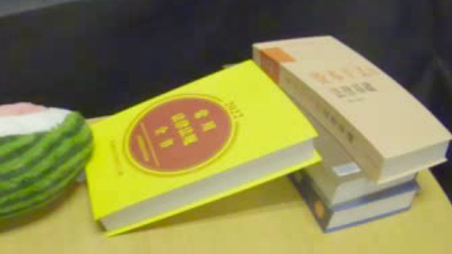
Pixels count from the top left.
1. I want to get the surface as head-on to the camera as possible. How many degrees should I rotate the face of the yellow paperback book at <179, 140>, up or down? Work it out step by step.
Normal (right, down, forward): [-0.24, -0.70, -0.68]
Result: Turn it 45° down
